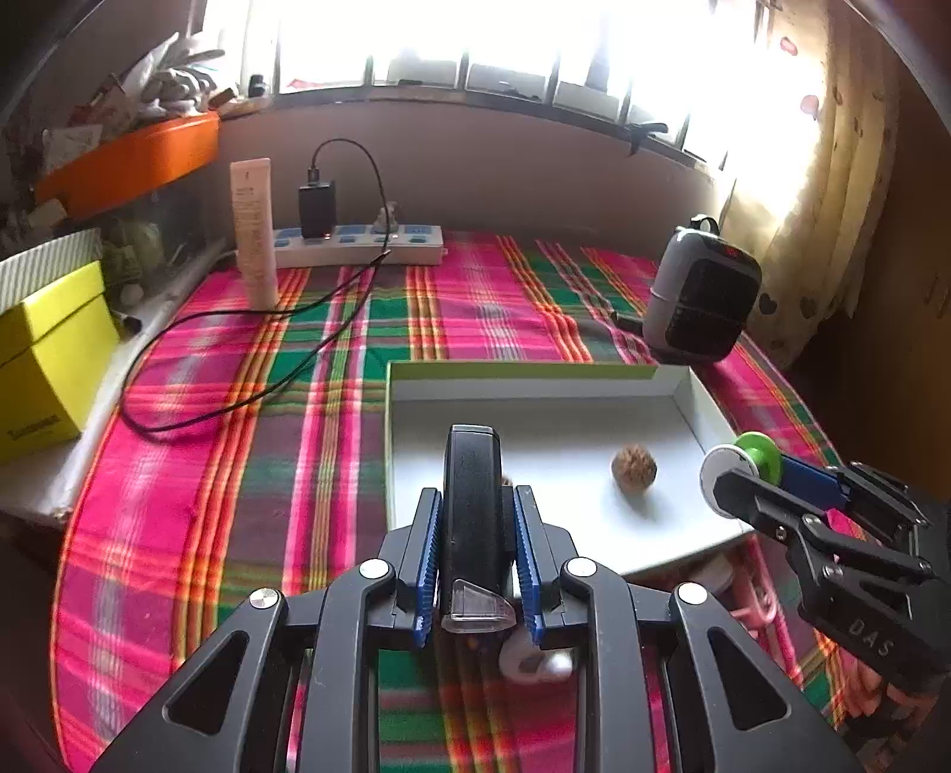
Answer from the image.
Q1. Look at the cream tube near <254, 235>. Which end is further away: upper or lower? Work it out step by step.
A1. Ends: lower <264, 312>; upper <251, 158>
Axis, upper to lower (right, down, forward): x=-0.13, y=0.78, z=0.61
Result: Lower

